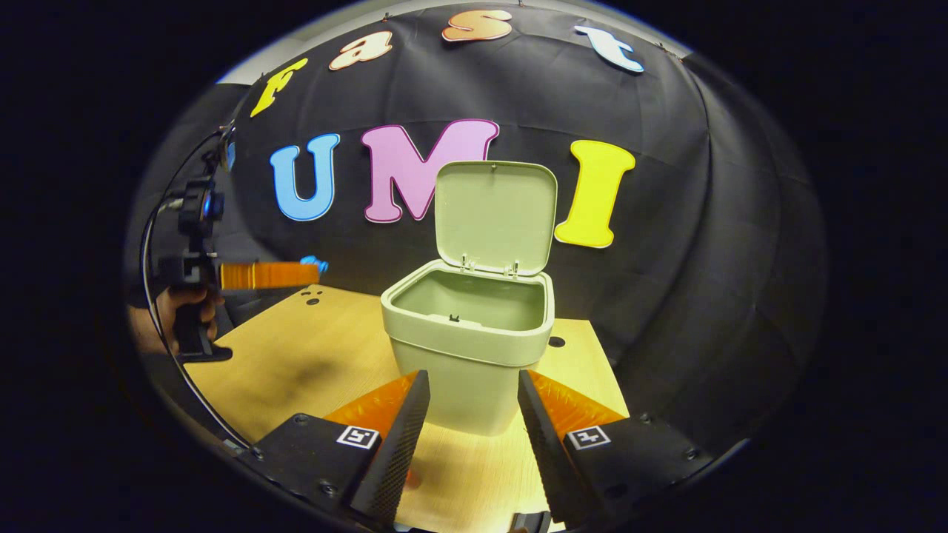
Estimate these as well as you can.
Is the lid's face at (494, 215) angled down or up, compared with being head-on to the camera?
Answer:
Down
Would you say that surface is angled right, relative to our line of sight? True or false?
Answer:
False
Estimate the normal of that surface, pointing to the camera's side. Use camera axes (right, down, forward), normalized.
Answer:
[-0.33, 0.37, -0.87]
